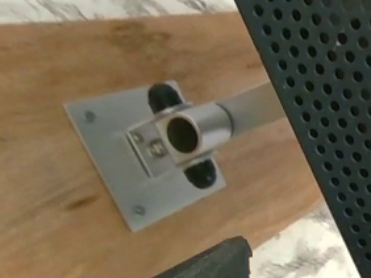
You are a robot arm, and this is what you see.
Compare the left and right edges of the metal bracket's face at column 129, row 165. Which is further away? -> right
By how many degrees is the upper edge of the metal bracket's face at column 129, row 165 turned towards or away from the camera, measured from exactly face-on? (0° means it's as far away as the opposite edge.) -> away by 18°
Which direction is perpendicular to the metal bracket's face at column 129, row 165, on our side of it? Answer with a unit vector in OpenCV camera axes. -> (0.58, -0.30, -0.76)
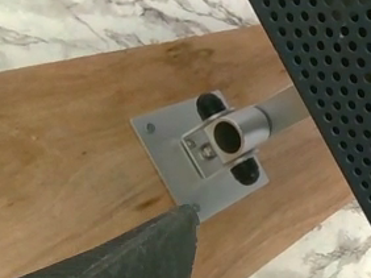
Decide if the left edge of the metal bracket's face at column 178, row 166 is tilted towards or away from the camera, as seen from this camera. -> towards
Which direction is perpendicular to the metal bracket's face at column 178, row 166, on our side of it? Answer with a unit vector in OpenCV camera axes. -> (0.50, -0.35, -0.79)
